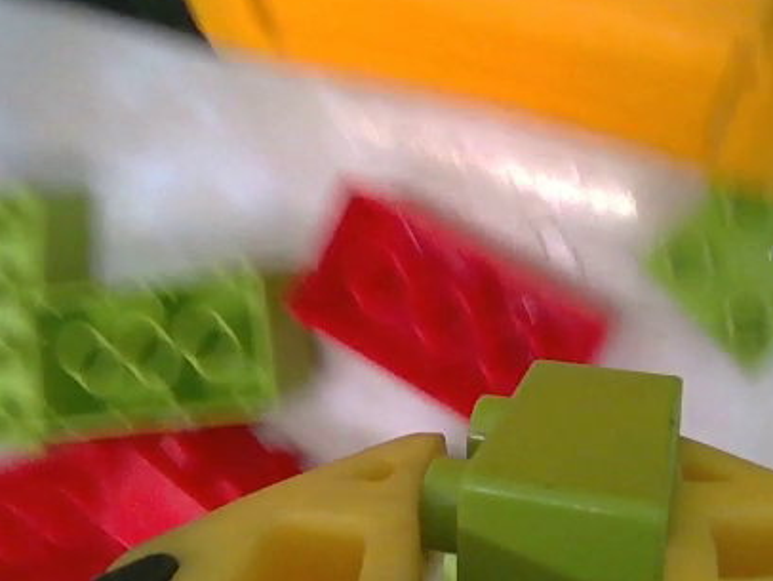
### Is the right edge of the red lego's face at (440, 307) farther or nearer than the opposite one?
nearer

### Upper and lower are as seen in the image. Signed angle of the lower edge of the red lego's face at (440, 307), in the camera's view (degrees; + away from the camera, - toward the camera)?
4

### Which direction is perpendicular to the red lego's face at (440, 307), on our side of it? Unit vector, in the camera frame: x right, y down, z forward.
x=-0.37, y=0.05, z=-0.93

